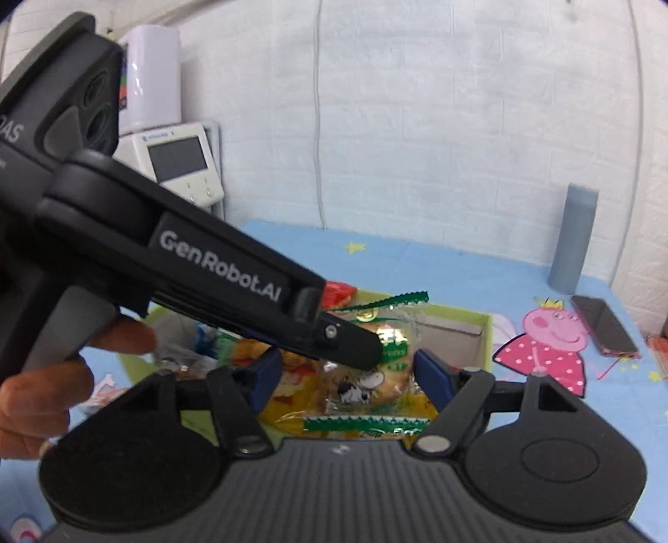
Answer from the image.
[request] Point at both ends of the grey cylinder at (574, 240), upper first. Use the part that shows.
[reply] (582, 187) and (561, 293)
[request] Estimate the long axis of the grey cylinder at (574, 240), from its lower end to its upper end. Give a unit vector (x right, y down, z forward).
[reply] x=-0.03, y=-0.92, z=-0.40
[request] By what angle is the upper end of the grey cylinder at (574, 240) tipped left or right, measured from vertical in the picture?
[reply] Right by 11°.
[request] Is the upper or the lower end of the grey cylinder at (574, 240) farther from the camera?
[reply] Lower.
